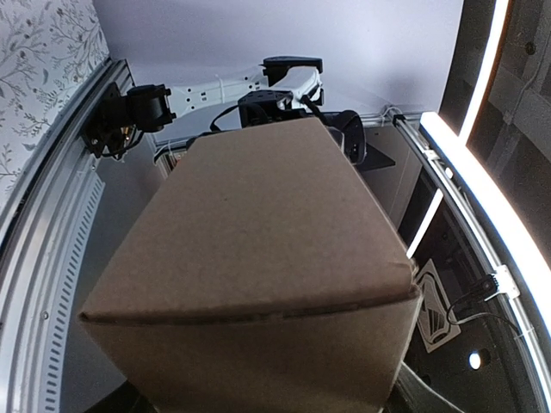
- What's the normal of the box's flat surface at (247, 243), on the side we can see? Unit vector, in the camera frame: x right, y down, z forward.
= [-0.15, -0.85, -0.51]
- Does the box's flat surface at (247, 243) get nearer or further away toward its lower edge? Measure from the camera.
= Nearer
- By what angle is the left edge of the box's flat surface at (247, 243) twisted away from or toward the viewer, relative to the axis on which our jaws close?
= 9° away
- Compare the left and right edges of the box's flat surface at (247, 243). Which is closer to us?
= Right
